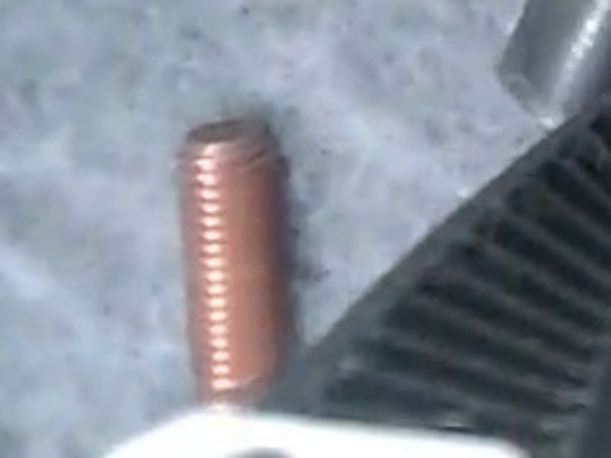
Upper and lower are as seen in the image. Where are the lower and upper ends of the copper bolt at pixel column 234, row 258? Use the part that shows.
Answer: column 244, row 402 and column 225, row 120
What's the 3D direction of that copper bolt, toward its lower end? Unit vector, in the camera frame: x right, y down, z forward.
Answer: x=0.10, y=0.94, z=0.33
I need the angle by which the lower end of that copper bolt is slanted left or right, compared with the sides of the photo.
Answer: right by 4°
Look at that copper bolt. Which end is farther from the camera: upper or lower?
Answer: the lower end
